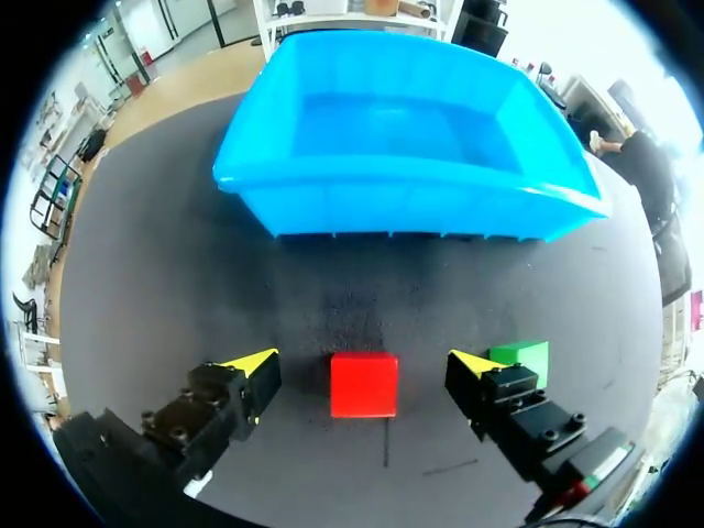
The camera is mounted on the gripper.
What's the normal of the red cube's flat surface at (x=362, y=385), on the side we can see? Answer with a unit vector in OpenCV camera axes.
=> (0.03, -0.27, -0.96)
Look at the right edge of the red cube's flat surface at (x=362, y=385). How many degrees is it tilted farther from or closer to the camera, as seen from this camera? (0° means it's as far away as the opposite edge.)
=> Farther from the camera by 4 deg
